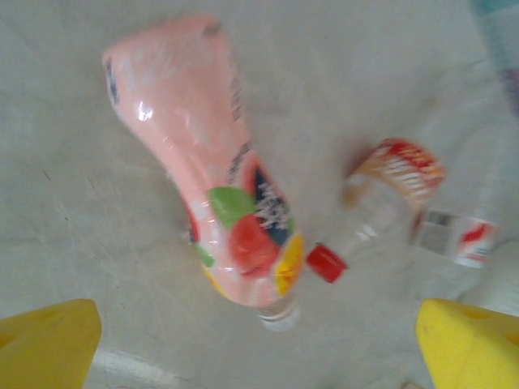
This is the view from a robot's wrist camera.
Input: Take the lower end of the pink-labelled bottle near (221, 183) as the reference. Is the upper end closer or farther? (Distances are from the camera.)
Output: closer
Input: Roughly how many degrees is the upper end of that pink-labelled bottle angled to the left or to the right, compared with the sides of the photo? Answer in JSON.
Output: {"direction": "left", "degrees": 26}
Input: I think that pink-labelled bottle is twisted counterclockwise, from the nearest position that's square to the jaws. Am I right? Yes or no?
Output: yes
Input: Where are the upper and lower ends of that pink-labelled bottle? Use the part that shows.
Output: (148, 29) and (290, 326)
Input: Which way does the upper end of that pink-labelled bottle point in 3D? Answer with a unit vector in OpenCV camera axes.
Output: [-0.37, -0.85, -0.39]
